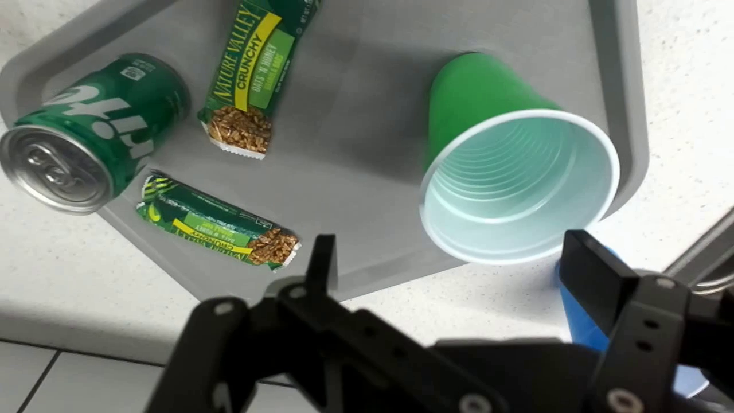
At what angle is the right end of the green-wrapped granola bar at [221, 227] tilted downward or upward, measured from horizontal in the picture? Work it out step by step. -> Ends: right [295, 256]; left [138, 193]
Result: 22° downward
